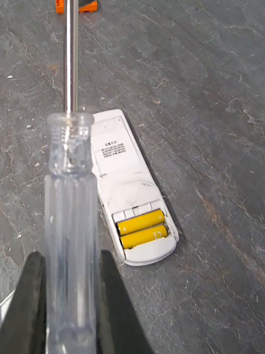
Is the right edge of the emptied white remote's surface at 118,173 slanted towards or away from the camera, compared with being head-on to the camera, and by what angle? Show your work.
Normal (right, down, forward): [0.18, -0.38, -0.91]
Result: away from the camera by 8 degrees

